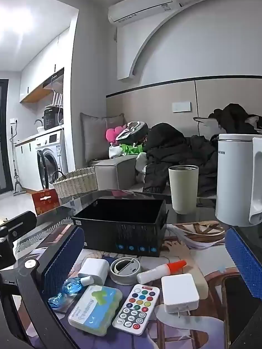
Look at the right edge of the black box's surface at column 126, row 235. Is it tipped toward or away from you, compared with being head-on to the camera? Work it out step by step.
Normal (right, down, forward): (-0.31, 0.22, -0.93)
Result: toward

